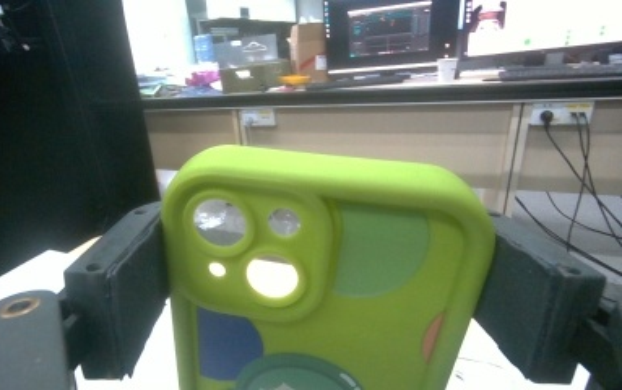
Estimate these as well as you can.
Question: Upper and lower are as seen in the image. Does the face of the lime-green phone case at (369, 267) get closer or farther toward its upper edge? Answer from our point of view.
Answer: Closer

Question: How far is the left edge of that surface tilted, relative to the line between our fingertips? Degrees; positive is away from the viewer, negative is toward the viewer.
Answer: 8

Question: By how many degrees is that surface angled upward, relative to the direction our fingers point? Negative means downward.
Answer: -6

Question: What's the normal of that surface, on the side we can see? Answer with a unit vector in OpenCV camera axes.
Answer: (-0.06, 0.38, -0.92)

